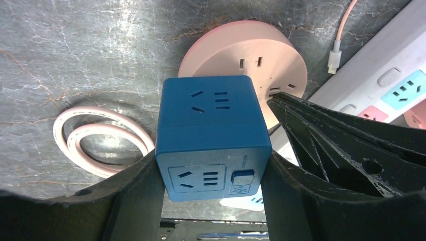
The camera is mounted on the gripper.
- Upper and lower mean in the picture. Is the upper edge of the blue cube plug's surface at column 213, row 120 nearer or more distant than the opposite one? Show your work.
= Normal (right, down, forward): [0.01, -0.67, -0.74]
Result: more distant
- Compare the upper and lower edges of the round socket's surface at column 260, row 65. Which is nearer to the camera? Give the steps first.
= Normal (right, down, forward): [0.16, 0.70, -0.70]
Result: upper
